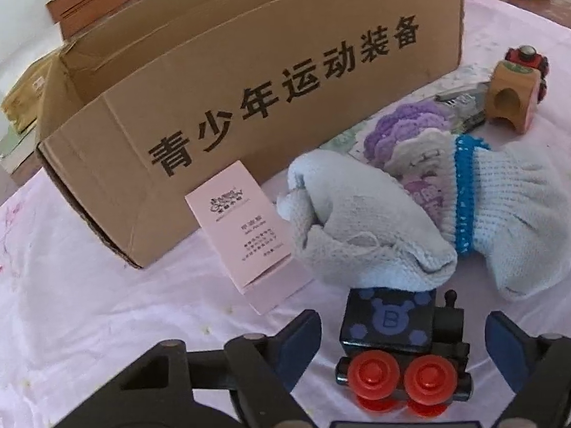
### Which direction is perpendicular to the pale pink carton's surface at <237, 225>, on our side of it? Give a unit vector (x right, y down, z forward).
x=-0.26, y=-0.62, z=-0.74

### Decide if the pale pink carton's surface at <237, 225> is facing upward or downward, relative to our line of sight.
Up.

